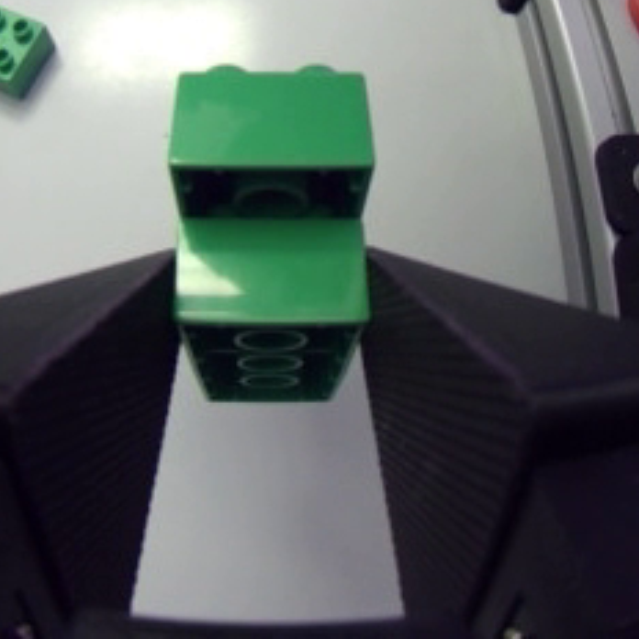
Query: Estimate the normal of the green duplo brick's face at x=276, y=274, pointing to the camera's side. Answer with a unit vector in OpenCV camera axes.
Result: [0.09, -0.24, -0.97]
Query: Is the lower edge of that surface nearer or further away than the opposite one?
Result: nearer
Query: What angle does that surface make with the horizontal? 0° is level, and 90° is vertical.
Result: 8 degrees
